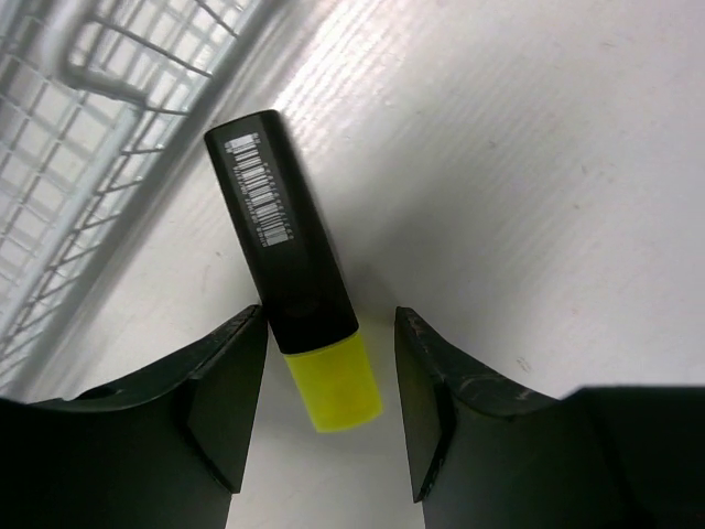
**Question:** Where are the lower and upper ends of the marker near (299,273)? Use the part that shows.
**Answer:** (356,427) and (242,117)

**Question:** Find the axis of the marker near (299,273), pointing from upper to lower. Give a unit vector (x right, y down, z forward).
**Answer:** (0.32, 0.93, 0.18)

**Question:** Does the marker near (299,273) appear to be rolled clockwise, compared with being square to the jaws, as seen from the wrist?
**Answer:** No

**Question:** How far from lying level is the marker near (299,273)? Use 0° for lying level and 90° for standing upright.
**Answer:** 5°

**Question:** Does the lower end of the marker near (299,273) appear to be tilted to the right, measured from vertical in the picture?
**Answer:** Yes

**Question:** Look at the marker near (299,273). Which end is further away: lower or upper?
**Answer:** Lower

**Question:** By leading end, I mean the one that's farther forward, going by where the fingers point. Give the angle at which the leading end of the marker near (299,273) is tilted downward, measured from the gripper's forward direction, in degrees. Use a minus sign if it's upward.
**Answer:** -51

